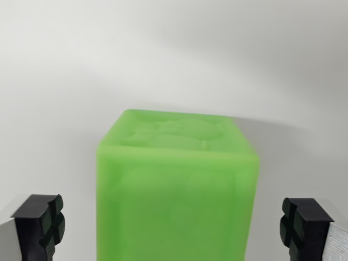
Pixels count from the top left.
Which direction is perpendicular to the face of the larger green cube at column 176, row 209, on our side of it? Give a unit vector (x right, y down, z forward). [-0.02, 0.26, -0.96]
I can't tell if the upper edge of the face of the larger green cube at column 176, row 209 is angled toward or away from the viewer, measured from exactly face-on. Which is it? Toward
